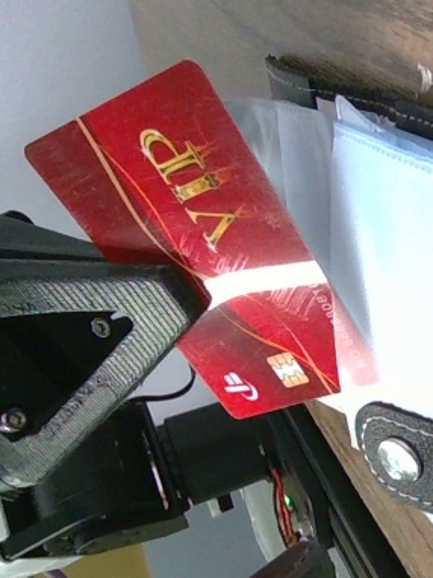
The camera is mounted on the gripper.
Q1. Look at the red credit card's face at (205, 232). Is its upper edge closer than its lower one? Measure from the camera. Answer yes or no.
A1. yes

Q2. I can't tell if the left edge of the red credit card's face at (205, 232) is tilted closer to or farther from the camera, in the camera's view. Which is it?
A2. farther

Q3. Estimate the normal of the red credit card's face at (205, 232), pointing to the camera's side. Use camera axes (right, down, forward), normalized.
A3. (-0.43, 0.48, -0.76)

